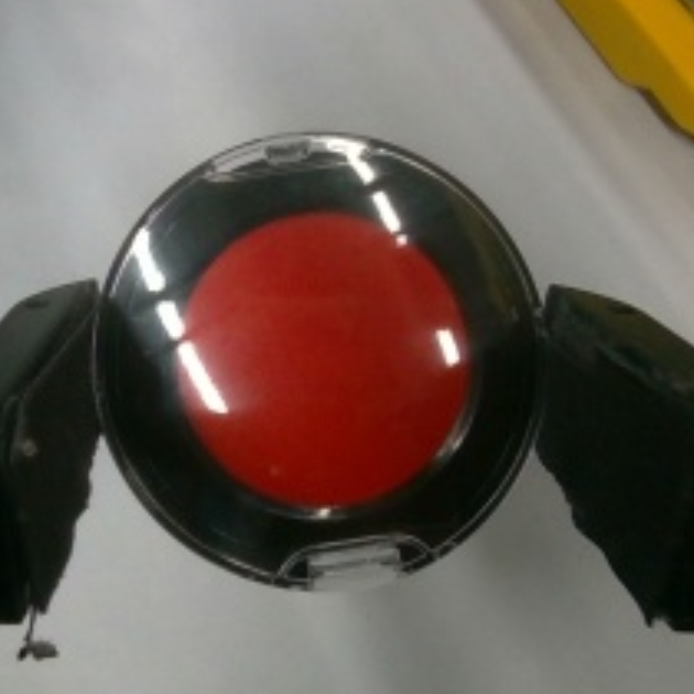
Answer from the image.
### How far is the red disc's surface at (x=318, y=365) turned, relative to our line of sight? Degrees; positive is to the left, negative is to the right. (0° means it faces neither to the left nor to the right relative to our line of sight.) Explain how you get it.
Normal (right, down, forward): [0.13, 0.01, -0.99]
Result: -5

